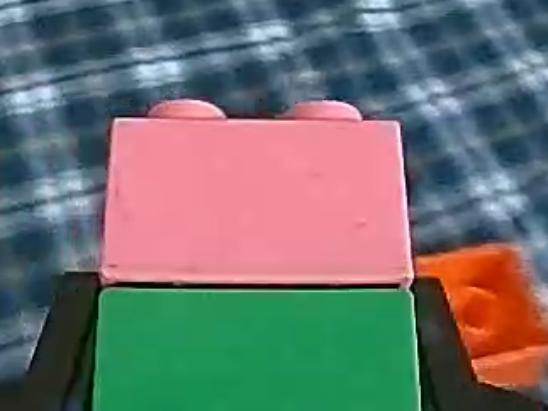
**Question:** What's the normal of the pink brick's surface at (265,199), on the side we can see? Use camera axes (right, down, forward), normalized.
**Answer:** [0.03, -0.45, -0.89]

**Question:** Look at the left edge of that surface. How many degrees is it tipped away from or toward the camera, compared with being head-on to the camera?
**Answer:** 2 degrees toward.

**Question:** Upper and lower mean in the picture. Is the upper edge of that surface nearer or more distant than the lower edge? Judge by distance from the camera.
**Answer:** More distant.

